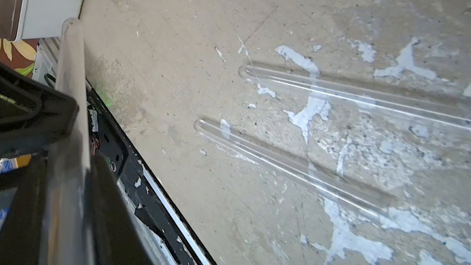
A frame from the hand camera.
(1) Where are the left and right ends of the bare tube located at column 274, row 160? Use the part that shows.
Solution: column 195, row 124 and column 388, row 213
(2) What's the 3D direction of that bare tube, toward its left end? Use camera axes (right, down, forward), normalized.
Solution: (-0.83, -0.29, 0.48)
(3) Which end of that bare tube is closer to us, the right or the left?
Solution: The right end.
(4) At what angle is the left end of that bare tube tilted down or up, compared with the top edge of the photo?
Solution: 25 degrees up.
